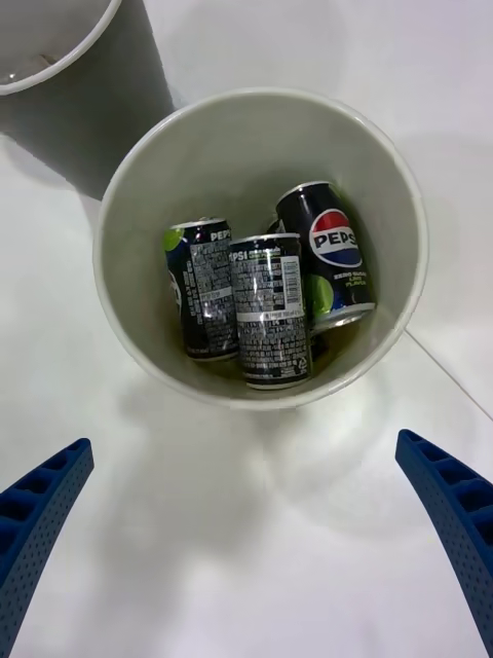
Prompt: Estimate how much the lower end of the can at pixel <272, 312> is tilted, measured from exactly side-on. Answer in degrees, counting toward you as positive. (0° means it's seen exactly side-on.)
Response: -4

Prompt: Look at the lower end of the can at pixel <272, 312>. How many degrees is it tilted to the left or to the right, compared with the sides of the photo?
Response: right by 5°

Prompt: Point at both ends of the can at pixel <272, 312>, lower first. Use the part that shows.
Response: <279, 388> and <264, 234>

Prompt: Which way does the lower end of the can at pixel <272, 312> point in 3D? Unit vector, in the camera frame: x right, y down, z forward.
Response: (0.10, 0.99, 0.10)

